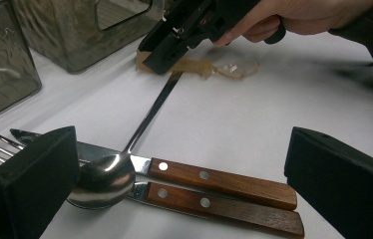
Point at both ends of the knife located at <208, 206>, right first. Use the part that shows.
<303, 228> and <130, 187>
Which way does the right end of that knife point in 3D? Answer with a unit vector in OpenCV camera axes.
(0.97, 0.22, 0.06)
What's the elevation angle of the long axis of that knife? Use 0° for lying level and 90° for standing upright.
1°
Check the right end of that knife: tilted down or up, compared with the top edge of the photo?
down
